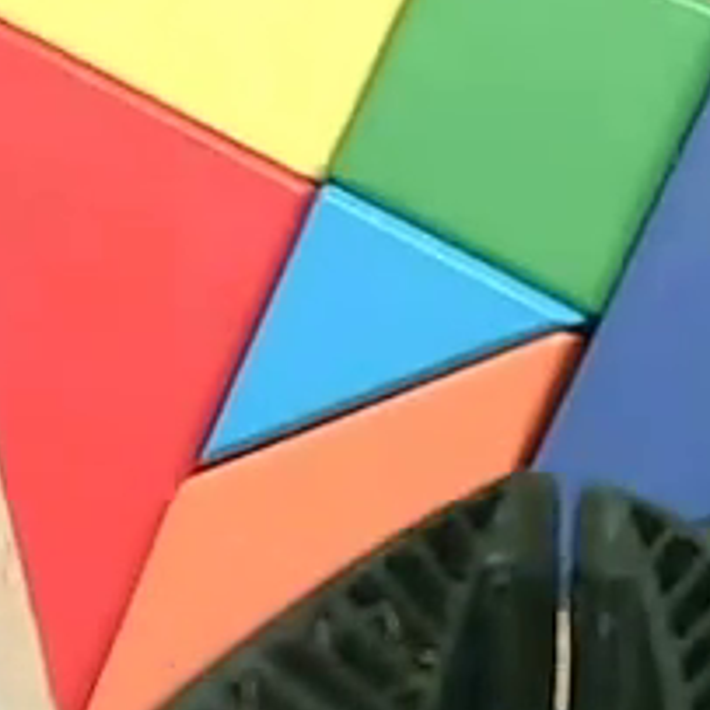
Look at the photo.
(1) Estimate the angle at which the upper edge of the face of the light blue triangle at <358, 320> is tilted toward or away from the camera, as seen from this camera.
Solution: away by 2 degrees
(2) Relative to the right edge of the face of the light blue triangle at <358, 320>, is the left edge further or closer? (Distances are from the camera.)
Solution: further
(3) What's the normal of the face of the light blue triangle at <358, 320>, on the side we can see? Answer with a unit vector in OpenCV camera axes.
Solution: [-0.46, -0.01, -0.89]
